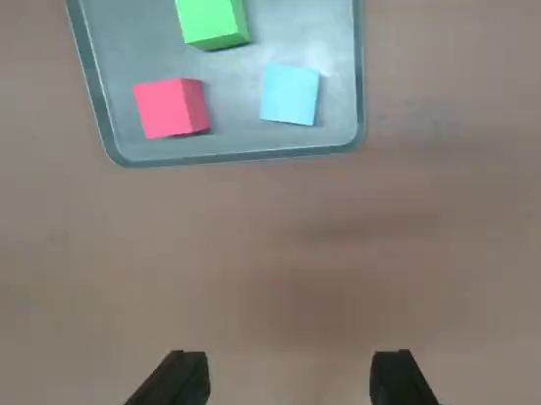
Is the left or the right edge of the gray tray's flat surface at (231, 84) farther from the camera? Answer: Left
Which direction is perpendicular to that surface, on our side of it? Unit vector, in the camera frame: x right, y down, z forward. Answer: [-0.17, 0.25, -0.95]
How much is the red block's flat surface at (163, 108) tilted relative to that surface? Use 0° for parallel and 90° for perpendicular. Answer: 6 deg
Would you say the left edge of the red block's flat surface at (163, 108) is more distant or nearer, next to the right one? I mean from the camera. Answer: More distant
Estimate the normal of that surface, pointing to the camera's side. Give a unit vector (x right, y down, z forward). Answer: [-0.16, 0.35, -0.92]
